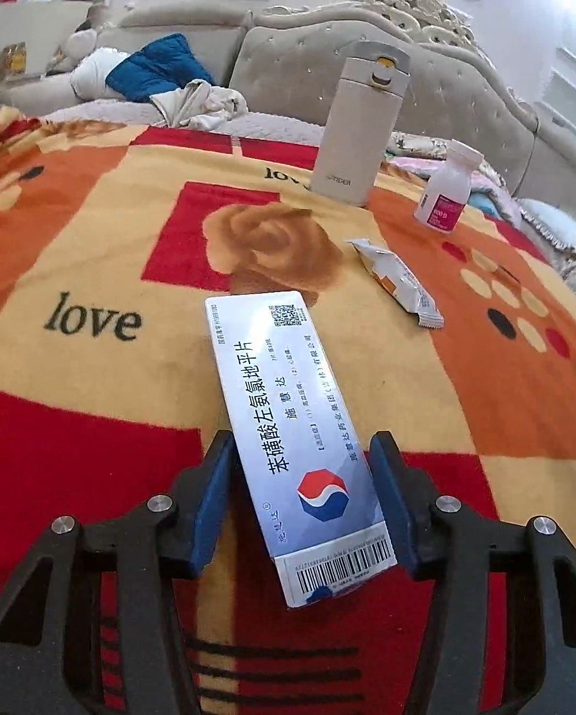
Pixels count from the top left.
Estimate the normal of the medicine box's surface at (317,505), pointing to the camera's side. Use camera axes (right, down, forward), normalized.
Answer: (0.19, -0.55, -0.81)
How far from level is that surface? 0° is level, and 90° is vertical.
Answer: 7°.
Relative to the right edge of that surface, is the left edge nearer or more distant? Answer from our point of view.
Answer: Nearer.
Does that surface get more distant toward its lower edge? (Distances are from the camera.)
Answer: No.
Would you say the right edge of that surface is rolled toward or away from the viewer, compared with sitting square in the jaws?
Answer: Away from the viewer.
